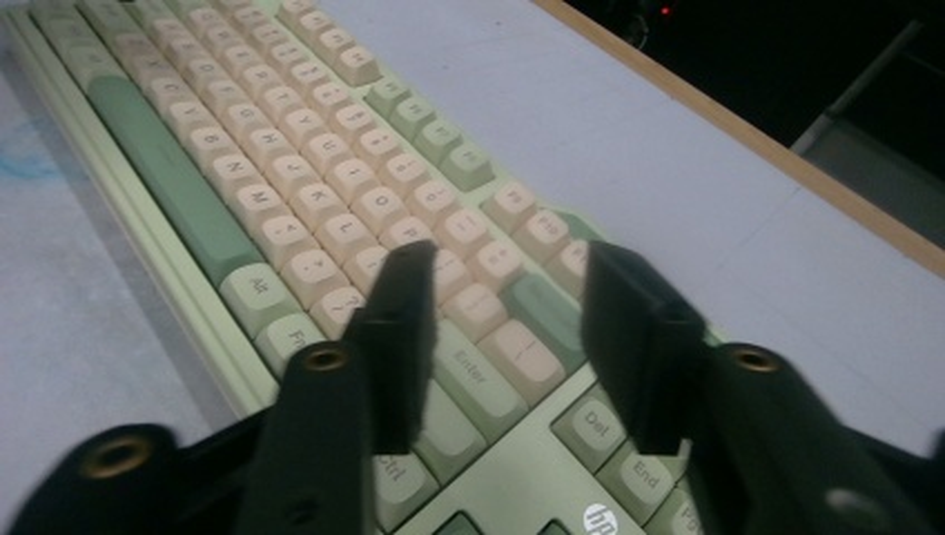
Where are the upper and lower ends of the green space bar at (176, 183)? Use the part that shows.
(100, 77) and (240, 273)
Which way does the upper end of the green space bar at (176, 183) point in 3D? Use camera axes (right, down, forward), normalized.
(-0.65, -0.67, 0.36)
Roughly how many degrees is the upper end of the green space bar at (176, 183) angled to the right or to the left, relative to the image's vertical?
35 degrees to the left
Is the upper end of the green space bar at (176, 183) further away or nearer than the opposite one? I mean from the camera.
further away
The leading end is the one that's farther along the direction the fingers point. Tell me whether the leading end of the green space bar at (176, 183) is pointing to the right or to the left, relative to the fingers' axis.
to the left
